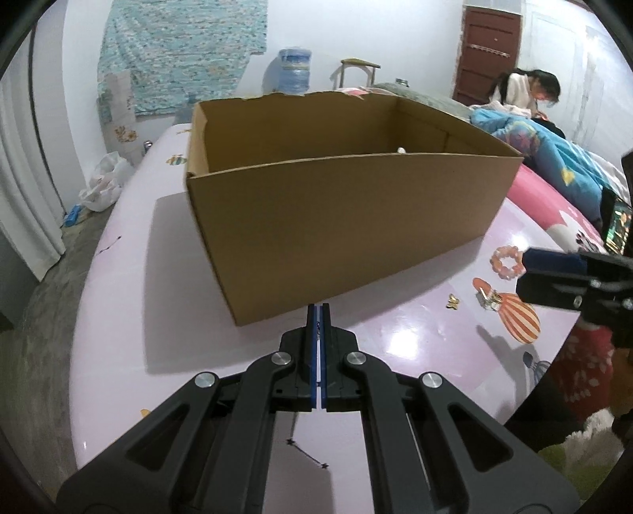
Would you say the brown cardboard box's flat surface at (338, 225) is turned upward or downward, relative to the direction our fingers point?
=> downward
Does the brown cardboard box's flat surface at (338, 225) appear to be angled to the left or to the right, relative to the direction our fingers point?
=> to the right
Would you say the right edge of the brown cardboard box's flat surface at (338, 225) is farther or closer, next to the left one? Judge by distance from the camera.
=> farther
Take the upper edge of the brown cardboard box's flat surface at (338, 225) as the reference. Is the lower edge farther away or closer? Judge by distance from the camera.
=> farther away
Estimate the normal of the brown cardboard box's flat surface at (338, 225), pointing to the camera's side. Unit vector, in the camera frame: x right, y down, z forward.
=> (0.39, 0.70, -0.60)
